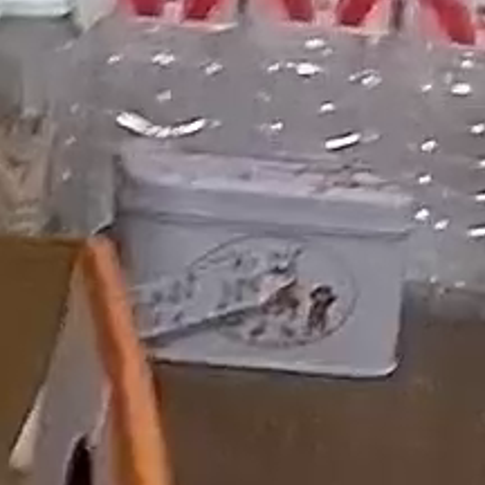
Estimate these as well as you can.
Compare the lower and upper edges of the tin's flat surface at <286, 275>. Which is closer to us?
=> Upper
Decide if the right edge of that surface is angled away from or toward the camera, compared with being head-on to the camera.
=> Away
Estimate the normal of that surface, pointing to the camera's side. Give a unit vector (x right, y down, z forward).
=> [0.24, 0.21, -0.95]
